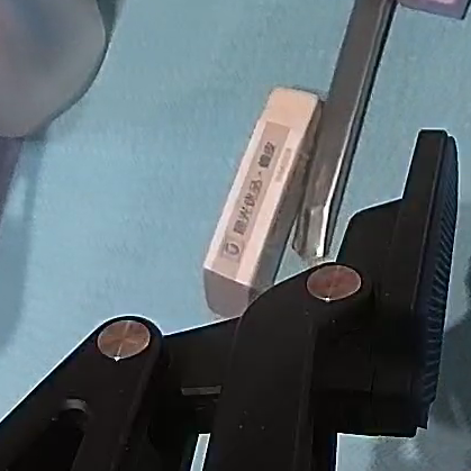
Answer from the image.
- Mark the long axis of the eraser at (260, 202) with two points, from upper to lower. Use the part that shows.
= (299, 88) and (225, 316)
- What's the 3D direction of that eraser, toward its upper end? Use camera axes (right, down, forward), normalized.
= x=0.33, y=-0.94, z=0.05
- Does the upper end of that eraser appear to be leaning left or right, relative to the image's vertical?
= Right
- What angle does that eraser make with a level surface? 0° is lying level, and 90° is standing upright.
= 0 degrees
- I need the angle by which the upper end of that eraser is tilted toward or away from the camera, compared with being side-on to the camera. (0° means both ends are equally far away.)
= 6 degrees away
